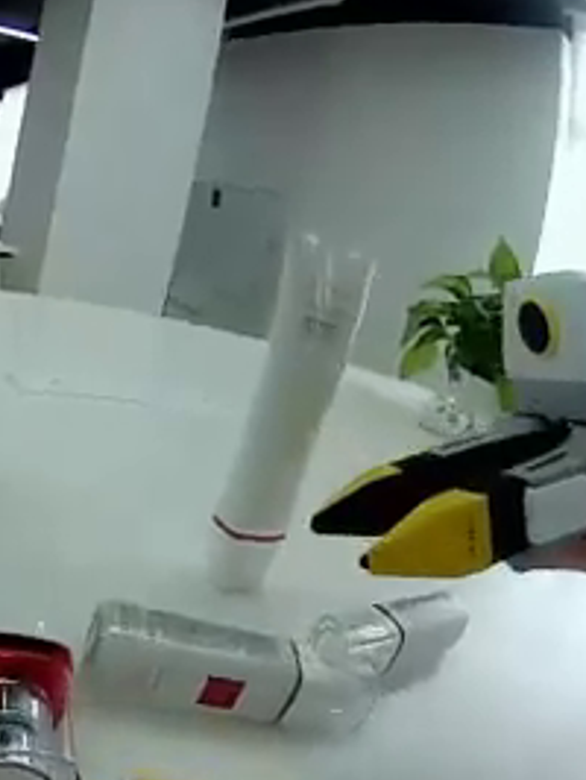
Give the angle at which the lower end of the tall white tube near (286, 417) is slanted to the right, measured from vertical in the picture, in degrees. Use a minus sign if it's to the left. -19
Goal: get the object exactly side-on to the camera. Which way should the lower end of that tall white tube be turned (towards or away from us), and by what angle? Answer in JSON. {"turn": "towards", "degrees": 11}
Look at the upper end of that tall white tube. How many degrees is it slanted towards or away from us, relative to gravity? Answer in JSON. {"direction": "away", "degrees": 2}
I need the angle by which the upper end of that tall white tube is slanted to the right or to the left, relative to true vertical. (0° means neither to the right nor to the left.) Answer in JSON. {"direction": "right", "degrees": 1}
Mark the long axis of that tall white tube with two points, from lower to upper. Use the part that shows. (219, 587) and (338, 244)
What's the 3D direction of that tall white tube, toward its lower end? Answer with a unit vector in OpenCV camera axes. [-0.34, 0.93, 0.13]
